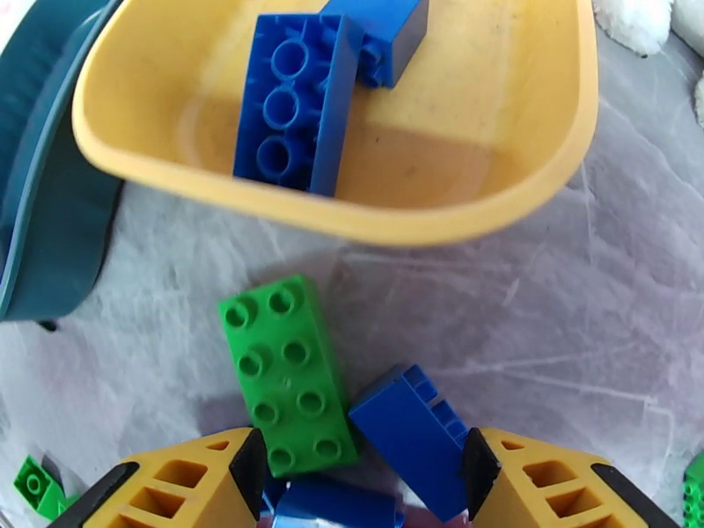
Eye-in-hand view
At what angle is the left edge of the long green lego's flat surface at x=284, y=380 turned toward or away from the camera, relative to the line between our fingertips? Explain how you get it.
Normal (right, down, forward): [-0.15, -0.13, -0.98]
Line between the fingertips: [1.00, -0.01, -0.03]
Result: Away from the camera by 7 degrees
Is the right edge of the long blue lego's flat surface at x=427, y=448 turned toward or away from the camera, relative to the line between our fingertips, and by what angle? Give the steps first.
Normal (right, down, forward): [-0.16, -0.15, -0.98]
Line between the fingertips: [1.00, -0.01, -0.03]
Result: Toward the camera by 8 degrees
